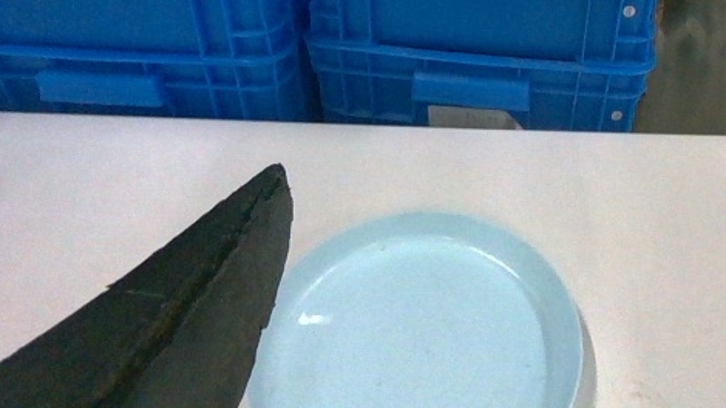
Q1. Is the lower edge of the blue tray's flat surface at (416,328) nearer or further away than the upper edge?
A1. nearer

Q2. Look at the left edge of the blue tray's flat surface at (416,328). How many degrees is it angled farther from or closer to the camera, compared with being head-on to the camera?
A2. 3° farther from the camera

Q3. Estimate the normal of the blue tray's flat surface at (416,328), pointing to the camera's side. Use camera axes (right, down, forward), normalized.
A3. (-0.08, -0.72, -0.68)

